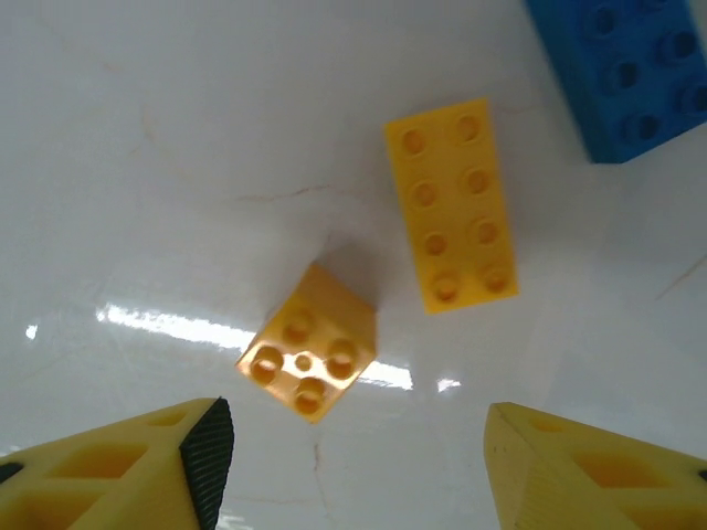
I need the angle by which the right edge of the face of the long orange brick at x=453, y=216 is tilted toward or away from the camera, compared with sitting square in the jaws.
Toward by 4 deg
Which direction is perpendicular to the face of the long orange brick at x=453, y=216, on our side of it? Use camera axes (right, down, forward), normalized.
x=-0.07, y=0.22, z=-0.97
